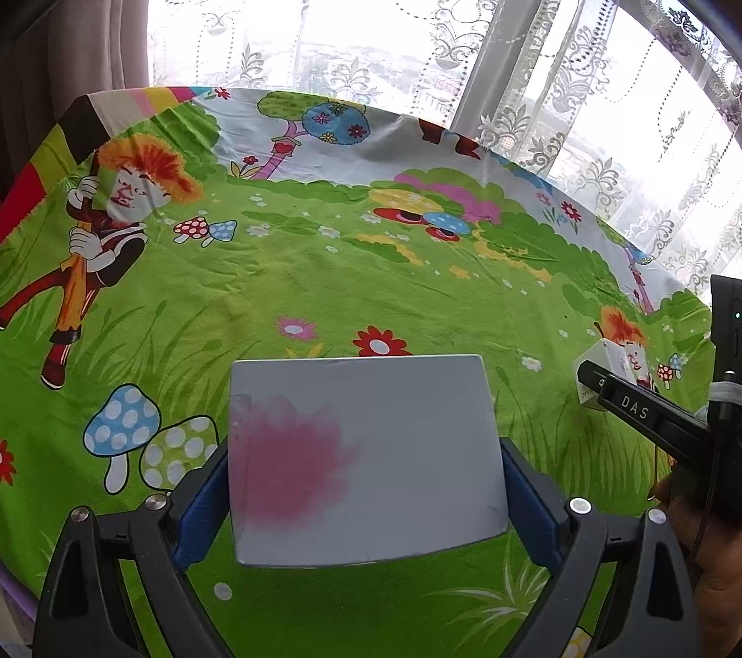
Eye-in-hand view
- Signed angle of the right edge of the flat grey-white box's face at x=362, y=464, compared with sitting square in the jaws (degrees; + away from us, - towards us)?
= 6
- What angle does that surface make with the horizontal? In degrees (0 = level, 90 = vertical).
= 11°
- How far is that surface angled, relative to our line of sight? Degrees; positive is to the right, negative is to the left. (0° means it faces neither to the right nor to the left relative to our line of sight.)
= 6
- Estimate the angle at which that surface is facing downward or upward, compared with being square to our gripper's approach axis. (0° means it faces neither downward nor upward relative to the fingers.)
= 40° up
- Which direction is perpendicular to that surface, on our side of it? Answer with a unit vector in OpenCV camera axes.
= [0.13, -0.47, -0.87]
